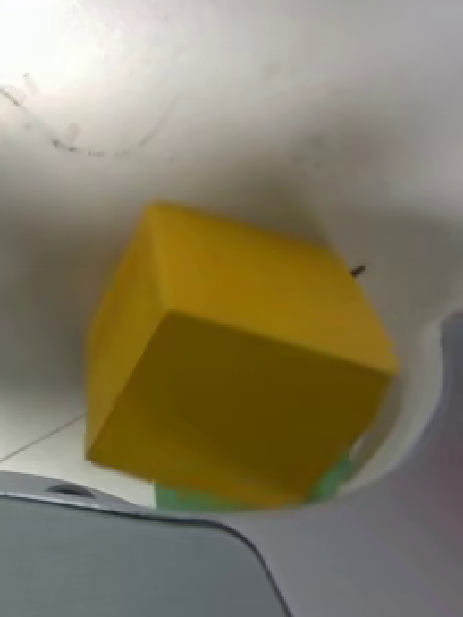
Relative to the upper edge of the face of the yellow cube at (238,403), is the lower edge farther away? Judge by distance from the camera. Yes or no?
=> Yes.
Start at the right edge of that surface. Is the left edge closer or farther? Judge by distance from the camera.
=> Closer.
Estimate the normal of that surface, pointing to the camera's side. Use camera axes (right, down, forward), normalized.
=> (0.12, 0.56, -0.82)
